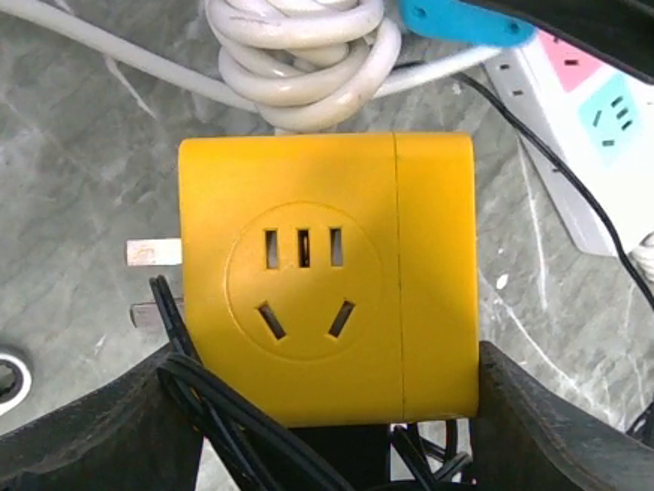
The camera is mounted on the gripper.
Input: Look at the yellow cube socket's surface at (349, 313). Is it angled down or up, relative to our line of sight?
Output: down
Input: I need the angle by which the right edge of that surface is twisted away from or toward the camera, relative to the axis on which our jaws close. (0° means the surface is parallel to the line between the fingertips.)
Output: away by 2 deg
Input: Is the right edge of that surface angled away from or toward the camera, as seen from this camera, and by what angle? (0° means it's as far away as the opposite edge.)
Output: 0 deg
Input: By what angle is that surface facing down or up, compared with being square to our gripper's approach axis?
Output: up by 43 deg
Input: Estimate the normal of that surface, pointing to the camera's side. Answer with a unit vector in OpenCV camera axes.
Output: x=-0.03, y=0.10, z=-0.99
